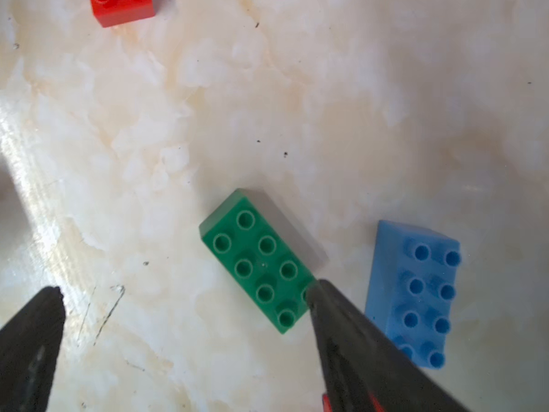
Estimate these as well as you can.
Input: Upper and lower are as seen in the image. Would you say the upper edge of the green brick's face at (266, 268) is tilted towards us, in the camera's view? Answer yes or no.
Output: Yes
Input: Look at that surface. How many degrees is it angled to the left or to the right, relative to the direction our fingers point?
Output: To the left by 2°
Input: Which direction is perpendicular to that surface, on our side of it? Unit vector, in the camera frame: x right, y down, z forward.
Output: [0.23, 0.22, -0.95]
